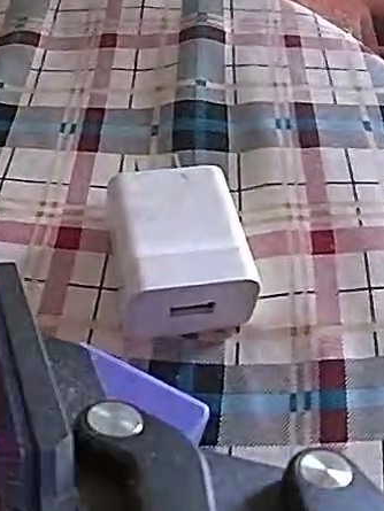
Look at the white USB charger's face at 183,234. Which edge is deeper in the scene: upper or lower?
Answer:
upper
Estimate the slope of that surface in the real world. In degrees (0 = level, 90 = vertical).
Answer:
3 degrees
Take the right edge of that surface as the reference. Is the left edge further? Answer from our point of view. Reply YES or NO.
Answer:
NO
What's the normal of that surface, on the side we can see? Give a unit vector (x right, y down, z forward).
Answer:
x=0.12, y=-0.67, z=-0.74
